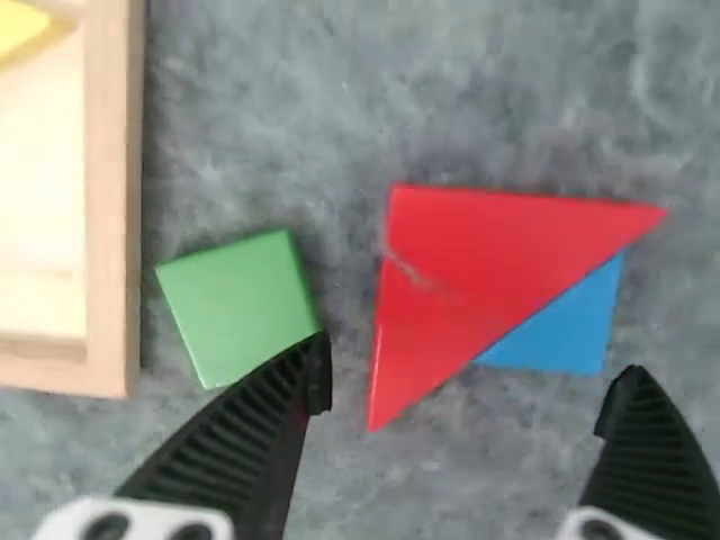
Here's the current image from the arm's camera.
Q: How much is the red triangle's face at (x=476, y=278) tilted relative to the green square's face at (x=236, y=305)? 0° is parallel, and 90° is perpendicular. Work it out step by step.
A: Normal (right, down, forward): [-0.07, 0.23, -0.97]
Other normal: [-0.02, 0.25, -0.97]
Result: 3 degrees
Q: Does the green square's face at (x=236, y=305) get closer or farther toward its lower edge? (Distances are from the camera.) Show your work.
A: Normal (right, down, forward): [-0.02, 0.25, -0.97]
Result: farther
